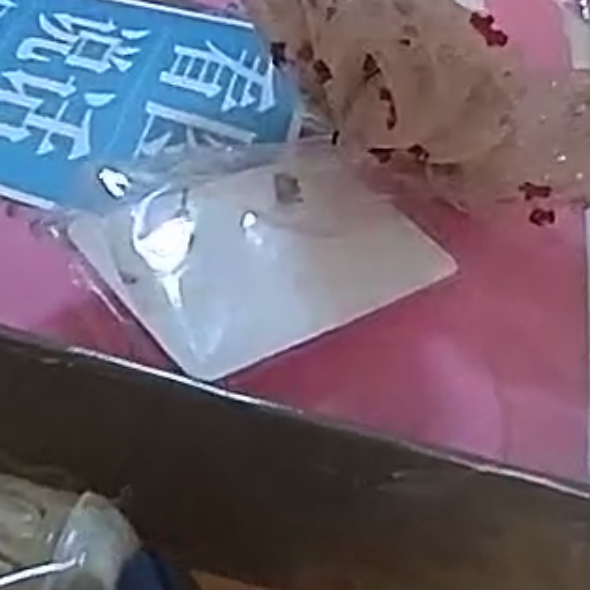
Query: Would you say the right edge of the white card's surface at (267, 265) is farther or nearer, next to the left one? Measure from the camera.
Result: Farther.
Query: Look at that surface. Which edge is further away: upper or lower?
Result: The upper edge.
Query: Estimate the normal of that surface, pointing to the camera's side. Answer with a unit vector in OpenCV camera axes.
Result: x=0.26, y=-0.64, z=-0.73
